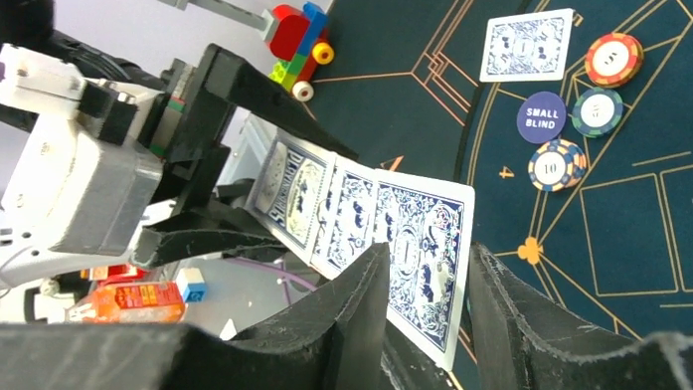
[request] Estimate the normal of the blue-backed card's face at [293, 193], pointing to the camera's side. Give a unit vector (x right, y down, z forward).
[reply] (-0.79, -0.12, -0.60)
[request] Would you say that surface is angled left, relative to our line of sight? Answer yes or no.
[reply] Yes
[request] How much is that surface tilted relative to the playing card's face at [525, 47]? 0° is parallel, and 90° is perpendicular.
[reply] 4°
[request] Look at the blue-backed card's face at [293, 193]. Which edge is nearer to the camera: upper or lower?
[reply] The lower edge
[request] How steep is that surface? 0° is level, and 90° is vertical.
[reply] 2°
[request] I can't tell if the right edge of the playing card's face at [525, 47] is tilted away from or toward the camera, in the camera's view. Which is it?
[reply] Toward
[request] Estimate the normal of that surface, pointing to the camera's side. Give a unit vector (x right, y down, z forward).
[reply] (-0.77, -0.07, -0.64)
